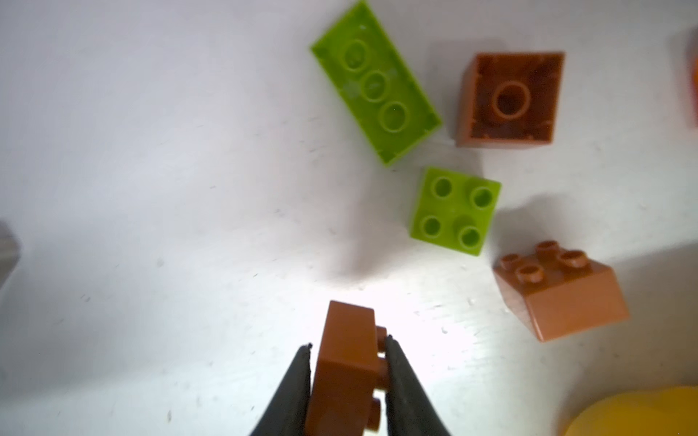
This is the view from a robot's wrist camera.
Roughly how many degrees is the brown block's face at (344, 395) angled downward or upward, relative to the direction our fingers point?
23° upward
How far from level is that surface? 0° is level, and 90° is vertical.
7°
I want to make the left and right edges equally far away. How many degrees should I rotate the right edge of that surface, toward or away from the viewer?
turn it 6° away from the viewer
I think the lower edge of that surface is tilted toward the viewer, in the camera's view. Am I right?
no
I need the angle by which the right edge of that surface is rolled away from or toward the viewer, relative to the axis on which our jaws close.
4° toward the viewer
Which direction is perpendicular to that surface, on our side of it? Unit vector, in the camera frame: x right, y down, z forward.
(-0.07, 0.08, -0.99)
